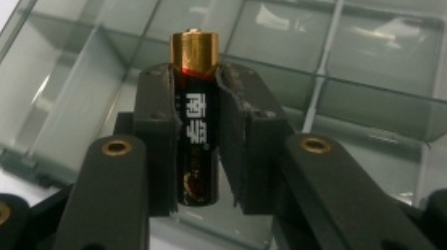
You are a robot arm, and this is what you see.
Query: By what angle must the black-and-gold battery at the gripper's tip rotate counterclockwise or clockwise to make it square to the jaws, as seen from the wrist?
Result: turn it clockwise by 2°
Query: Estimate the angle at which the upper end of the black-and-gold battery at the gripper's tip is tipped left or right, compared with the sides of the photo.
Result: left by 1°
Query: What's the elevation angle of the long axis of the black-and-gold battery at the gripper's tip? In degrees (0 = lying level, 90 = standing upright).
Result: 27°
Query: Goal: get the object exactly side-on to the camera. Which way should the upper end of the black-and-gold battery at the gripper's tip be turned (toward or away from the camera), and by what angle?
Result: turn it away from the camera by 8°
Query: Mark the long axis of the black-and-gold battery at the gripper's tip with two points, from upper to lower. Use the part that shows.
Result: x=195, y=29 and x=198, y=205
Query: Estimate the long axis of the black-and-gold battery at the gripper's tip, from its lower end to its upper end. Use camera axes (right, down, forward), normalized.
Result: (0.00, -0.99, -0.15)
